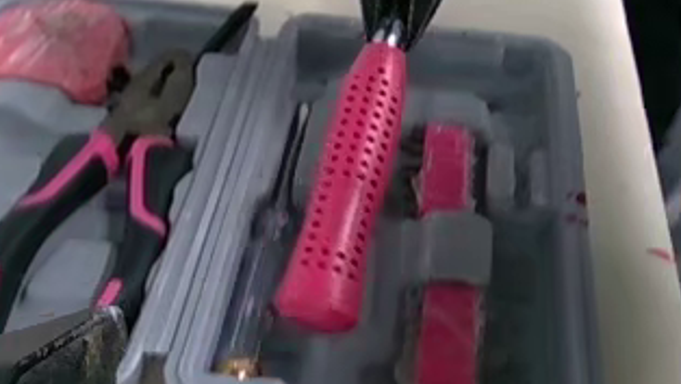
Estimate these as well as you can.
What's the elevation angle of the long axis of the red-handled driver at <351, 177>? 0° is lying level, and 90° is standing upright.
3 deg.

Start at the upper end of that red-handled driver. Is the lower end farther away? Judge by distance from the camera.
Nope.

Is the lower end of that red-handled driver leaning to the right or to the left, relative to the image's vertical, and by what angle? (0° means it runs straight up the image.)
To the left by 15 deg.

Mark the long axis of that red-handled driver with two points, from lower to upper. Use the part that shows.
<310, 329> and <392, 21>

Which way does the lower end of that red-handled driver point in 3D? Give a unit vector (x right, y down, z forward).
[-0.20, 0.75, -0.63]

